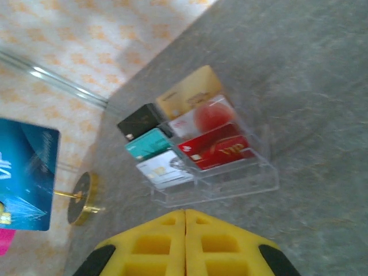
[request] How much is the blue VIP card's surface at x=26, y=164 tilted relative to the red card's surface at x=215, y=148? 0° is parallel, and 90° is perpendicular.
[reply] 34 deg.
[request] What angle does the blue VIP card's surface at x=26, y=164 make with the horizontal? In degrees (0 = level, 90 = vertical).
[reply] 77 deg.
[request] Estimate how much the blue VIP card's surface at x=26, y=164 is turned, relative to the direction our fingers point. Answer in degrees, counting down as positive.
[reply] 1
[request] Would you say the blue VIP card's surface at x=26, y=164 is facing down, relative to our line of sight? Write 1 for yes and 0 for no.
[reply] 1
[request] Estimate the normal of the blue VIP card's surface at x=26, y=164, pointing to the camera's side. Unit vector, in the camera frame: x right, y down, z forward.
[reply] x=0.17, y=0.46, z=-0.87
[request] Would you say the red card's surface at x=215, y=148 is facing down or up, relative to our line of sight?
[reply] Down.
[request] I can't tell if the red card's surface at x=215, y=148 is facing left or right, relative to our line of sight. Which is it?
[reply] Left.
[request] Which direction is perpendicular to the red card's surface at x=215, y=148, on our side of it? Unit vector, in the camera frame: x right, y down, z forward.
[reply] x=-0.35, y=0.65, z=-0.67
